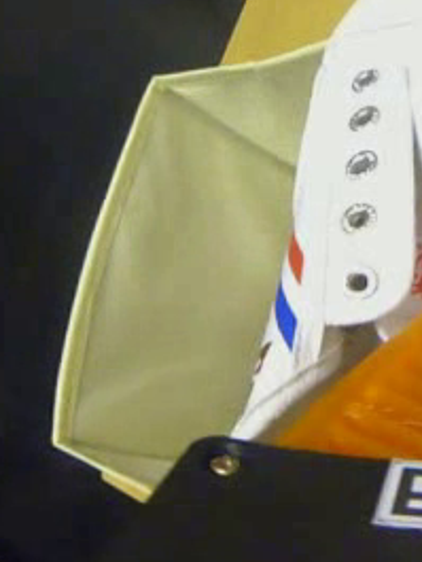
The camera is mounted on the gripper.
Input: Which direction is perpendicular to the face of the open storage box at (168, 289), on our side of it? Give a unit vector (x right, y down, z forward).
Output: [0.60, 0.04, -0.80]
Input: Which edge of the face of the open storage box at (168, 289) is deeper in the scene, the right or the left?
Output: Right
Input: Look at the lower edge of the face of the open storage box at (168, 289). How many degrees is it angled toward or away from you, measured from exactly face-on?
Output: Away by 4°
